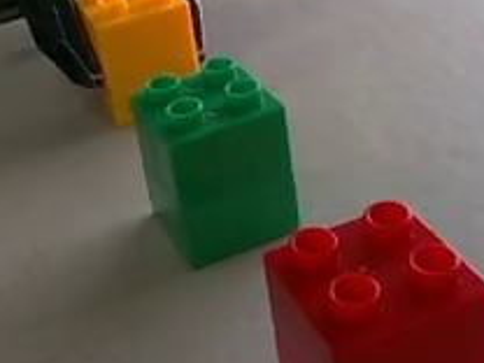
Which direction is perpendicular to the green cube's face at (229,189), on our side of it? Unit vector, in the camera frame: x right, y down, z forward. [0.36, 0.43, -0.83]
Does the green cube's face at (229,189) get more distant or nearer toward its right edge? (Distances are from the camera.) more distant
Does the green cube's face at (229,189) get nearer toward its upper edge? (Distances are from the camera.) yes
